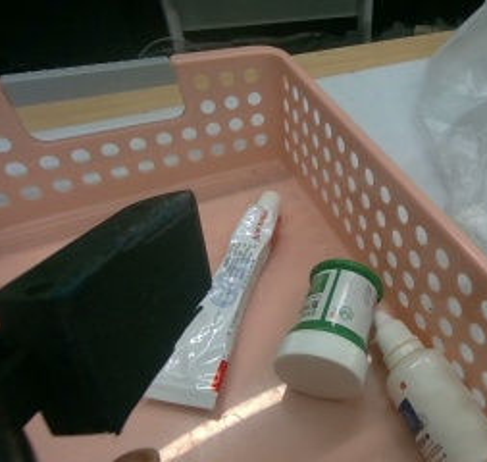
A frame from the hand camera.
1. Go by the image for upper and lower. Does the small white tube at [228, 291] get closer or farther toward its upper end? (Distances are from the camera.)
farther
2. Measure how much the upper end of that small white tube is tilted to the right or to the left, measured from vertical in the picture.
right by 23 degrees
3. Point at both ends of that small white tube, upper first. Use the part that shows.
[272, 191] and [179, 406]
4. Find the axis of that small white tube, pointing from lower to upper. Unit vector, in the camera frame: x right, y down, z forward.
[0.33, -0.77, 0.54]
